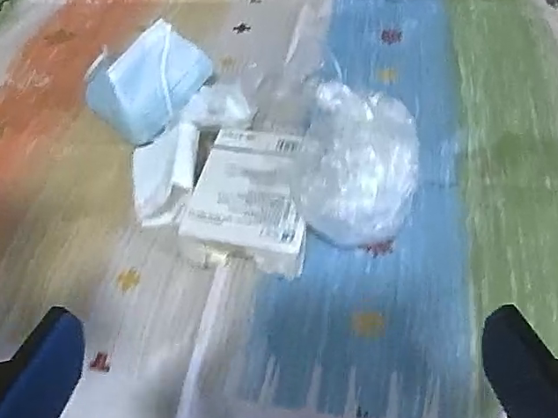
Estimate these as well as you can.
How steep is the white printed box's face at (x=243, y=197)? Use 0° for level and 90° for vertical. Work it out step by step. Normal (right, down, forward): x=0.02, y=-0.67, z=-0.75
Up: x=-0.06, y=-0.63, z=-0.78
Result: 5 degrees.
